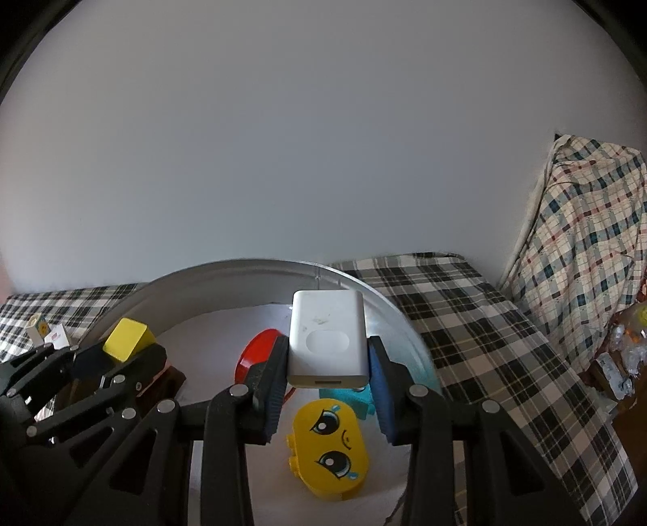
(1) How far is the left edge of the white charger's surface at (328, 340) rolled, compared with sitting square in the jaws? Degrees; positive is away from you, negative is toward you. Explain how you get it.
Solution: Normal (right, down, forward): (-0.03, -0.65, -0.76)
Line between the fingertips: (1.00, 0.00, -0.01)
Result: 1
